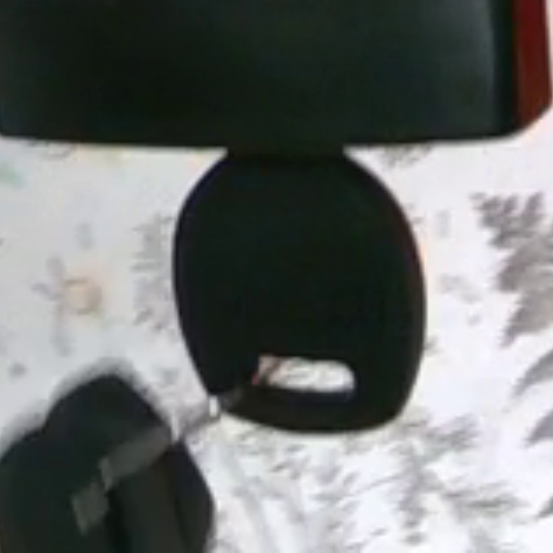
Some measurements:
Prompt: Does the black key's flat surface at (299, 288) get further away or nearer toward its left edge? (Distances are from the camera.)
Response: Further away.

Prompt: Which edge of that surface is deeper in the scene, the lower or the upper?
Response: The lower edge.

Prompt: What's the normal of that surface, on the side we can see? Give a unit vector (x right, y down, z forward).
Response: (-0.31, 0.44, -0.84)

